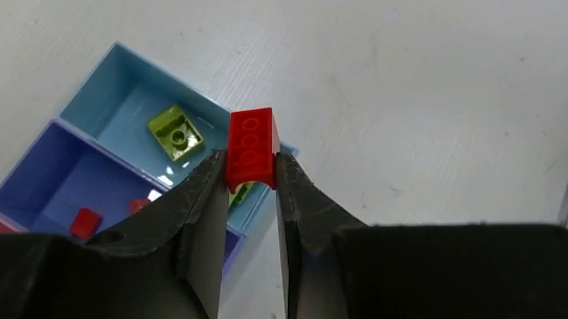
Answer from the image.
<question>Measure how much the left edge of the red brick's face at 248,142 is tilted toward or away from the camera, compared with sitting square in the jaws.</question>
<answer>7 degrees away</answer>
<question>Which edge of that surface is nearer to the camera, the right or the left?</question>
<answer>Right</answer>
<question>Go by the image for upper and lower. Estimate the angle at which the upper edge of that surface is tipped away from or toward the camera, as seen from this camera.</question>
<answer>40 degrees away</answer>
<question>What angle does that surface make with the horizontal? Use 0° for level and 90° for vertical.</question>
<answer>31 degrees</answer>
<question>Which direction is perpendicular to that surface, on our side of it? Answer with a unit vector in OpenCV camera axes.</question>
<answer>x=-0.11, y=-0.61, z=-0.79</answer>
